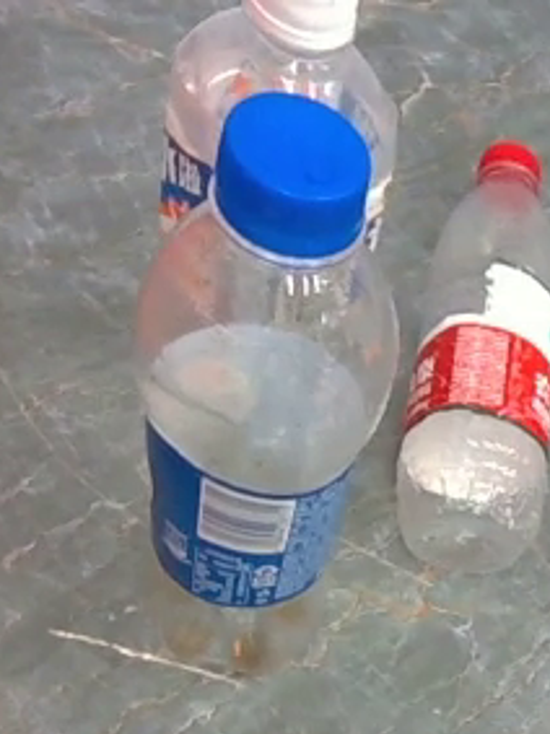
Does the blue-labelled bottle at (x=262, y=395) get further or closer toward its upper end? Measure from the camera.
closer
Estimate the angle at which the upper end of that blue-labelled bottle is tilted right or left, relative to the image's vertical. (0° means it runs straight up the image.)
8° right
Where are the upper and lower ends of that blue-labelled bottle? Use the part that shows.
(x=304, y=99) and (x=226, y=671)
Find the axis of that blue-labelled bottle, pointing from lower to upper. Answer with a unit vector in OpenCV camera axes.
[0.12, -0.68, -0.72]
